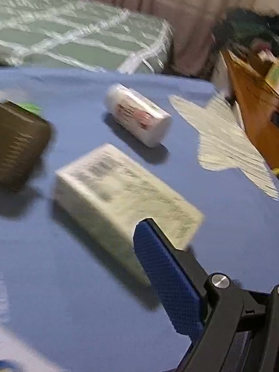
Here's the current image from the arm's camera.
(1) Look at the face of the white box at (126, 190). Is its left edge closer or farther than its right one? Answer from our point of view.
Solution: Closer
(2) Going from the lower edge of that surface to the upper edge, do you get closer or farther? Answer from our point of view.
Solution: Farther
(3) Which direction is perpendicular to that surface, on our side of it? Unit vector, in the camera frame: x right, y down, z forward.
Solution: (0.31, -0.67, -0.68)
